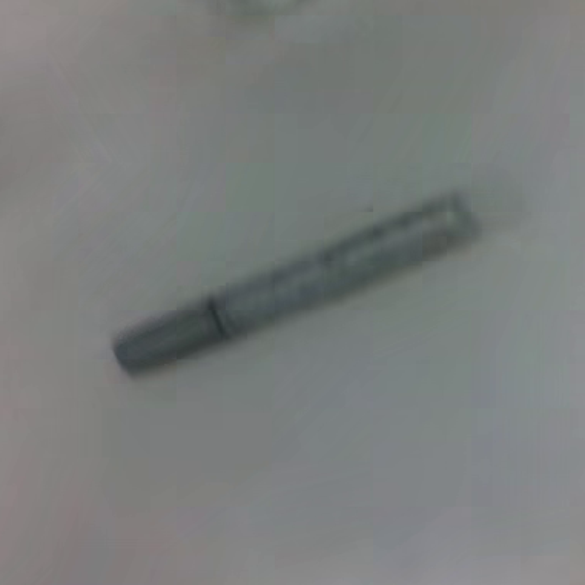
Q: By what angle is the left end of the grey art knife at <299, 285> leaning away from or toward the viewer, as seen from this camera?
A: 7° away from the viewer
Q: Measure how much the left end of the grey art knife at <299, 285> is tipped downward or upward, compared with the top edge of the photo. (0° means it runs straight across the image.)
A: 23° downward
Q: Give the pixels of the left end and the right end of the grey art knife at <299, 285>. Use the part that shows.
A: <117, 363> and <473, 210>
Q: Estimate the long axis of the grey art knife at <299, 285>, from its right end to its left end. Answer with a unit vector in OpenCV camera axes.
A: (-0.91, 0.39, 0.13)
